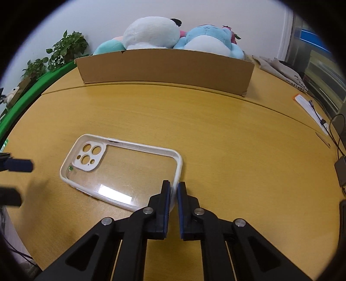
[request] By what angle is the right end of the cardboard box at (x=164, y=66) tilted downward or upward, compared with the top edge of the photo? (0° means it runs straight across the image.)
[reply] 2° downward
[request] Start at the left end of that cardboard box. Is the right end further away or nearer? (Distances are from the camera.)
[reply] Nearer
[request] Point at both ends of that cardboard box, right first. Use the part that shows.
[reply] (x=251, y=81) and (x=76, y=74)
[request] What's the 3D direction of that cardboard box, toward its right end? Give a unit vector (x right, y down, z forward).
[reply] [0.97, 0.17, -0.14]
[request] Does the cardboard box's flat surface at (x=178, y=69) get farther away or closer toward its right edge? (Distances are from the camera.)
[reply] Closer
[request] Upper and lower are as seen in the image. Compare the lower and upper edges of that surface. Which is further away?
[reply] The lower edge
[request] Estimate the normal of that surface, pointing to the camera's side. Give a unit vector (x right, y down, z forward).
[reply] [-0.22, 0.78, -0.59]
